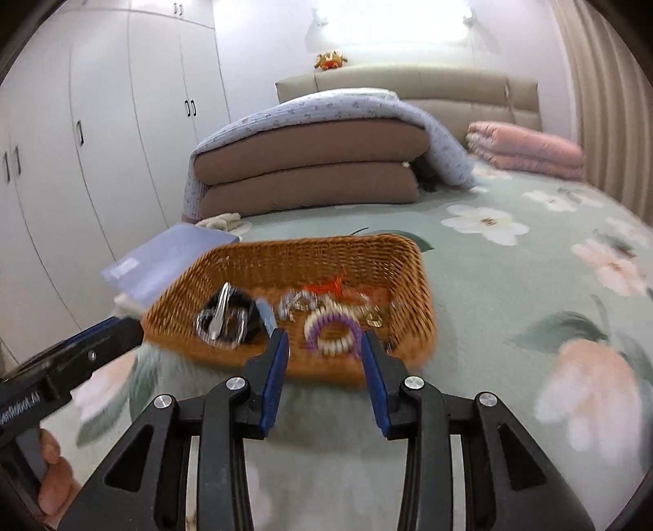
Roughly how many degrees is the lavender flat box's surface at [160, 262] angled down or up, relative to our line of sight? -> up by 58 degrees
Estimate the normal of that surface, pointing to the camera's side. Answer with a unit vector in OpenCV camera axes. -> [0.15, -0.82, -0.55]
